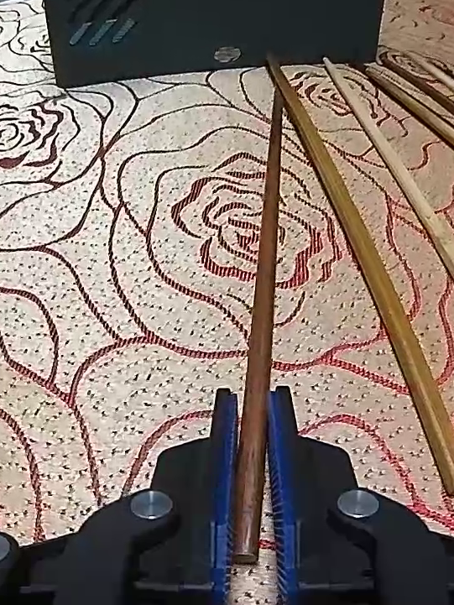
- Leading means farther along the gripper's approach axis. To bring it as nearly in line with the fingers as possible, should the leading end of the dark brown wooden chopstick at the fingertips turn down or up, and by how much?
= Turn it down by 28°
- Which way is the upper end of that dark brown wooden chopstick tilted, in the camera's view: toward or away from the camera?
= Away from the camera
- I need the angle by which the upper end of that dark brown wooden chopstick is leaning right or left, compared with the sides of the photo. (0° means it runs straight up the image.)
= Right by 4°
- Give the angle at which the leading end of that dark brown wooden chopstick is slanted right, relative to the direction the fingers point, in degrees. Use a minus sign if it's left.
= 6
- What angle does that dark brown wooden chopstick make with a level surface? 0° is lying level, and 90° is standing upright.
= 1°
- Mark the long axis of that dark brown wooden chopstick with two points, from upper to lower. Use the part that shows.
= [278, 90] and [242, 563]
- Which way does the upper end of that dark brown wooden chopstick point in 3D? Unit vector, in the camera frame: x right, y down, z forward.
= (0.10, -0.72, 0.69)
